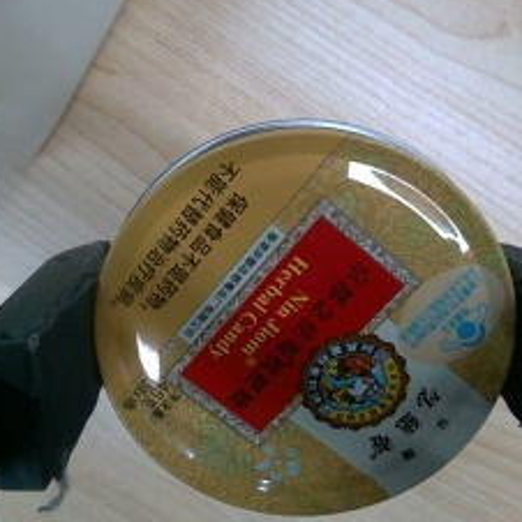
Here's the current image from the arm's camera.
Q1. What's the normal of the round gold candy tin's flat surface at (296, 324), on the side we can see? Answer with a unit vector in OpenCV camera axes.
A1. [-0.01, 0.21, -0.98]

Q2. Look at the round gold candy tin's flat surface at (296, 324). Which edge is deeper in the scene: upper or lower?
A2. lower

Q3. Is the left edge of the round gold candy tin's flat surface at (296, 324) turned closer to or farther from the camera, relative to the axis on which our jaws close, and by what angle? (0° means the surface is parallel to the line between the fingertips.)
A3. farther by 2°

